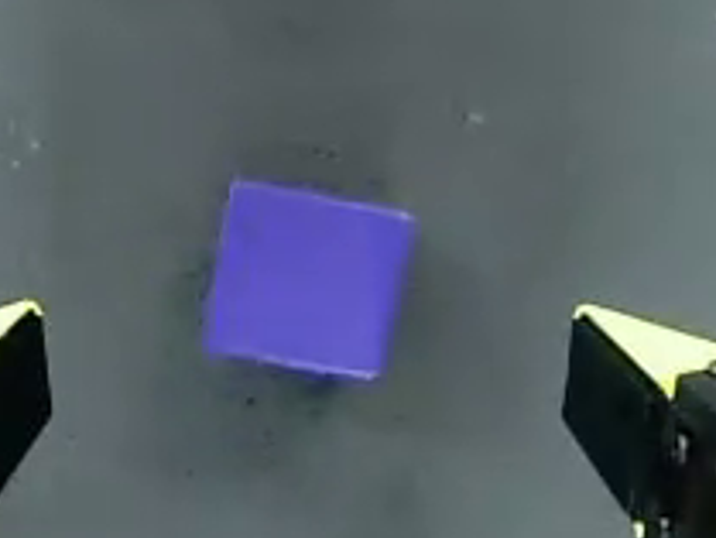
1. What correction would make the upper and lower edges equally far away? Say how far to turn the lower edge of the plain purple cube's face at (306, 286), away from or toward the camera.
Turn it toward the camera by 3°.
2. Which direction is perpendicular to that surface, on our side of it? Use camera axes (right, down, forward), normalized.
x=0.05, y=0.03, z=-1.00
